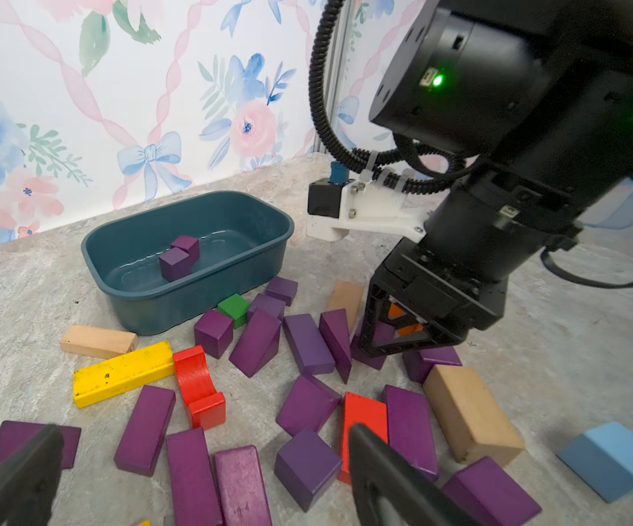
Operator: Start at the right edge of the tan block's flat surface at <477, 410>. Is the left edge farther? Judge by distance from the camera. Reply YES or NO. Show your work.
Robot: Normal (right, down, forward): [0.15, -0.82, -0.55]
Result: NO
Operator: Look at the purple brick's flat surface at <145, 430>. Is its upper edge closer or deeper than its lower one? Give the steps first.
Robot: Normal (right, down, forward): [0.17, -0.81, -0.55]
Result: deeper
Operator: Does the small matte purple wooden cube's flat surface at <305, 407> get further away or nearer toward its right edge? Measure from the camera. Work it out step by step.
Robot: Normal (right, down, forward): [-0.21, -0.30, -0.93]
Result: nearer
